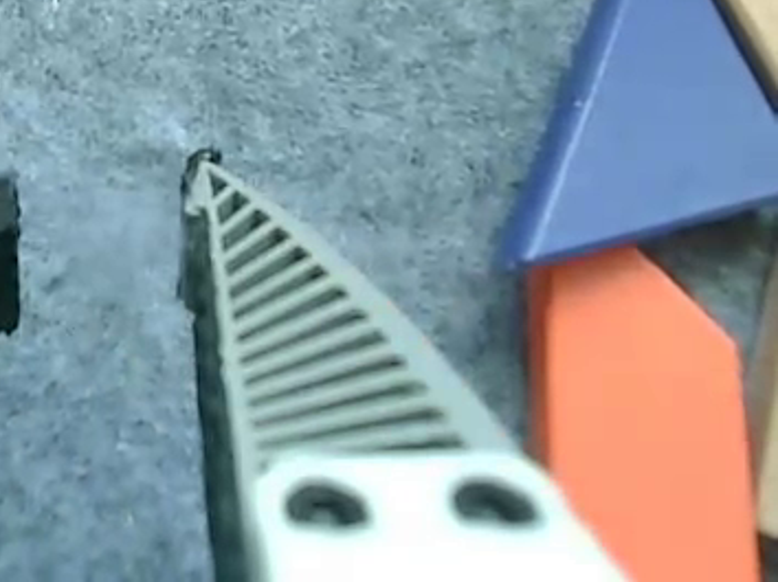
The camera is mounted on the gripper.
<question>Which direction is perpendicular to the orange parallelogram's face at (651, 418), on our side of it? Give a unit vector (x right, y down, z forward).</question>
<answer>[0.17, -0.20, -0.96]</answer>
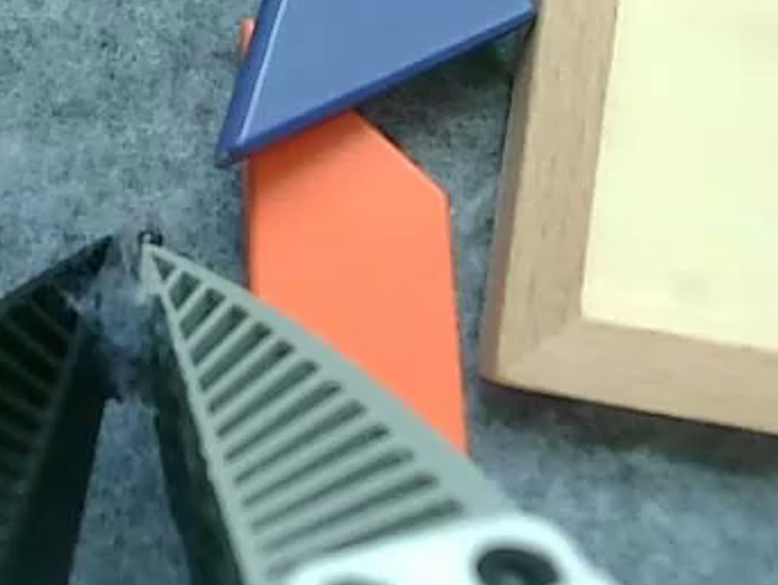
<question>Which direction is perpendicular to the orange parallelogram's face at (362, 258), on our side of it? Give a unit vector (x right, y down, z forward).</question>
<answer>[0.22, -0.09, -0.97]</answer>
